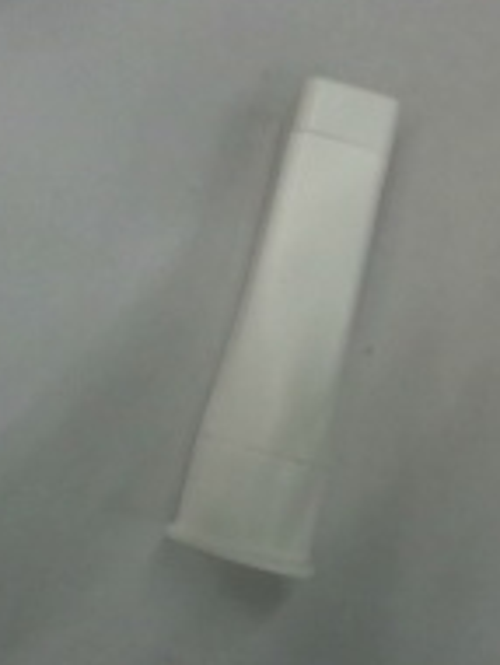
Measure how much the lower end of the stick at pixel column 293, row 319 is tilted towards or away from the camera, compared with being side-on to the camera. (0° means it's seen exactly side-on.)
0°
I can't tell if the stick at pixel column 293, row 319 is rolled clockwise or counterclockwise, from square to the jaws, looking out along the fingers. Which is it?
Clockwise
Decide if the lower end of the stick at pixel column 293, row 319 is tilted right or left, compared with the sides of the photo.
Left
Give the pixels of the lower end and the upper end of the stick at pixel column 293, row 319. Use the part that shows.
column 231, row 560 and column 353, row 84
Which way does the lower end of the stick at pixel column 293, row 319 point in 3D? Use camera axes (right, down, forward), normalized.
[-0.25, 0.97, 0.03]
